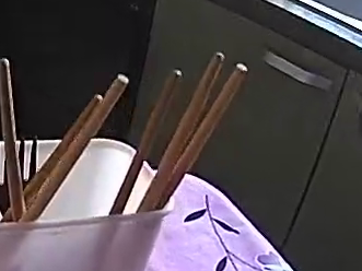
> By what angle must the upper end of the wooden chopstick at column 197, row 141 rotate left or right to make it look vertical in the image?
turn it 33 deg left
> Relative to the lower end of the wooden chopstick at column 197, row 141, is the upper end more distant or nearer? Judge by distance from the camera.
nearer
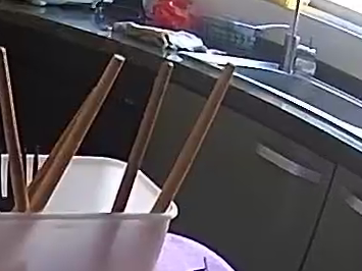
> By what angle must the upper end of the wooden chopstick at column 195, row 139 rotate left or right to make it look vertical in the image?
turn it 26 deg left
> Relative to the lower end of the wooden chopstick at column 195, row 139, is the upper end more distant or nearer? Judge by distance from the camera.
nearer
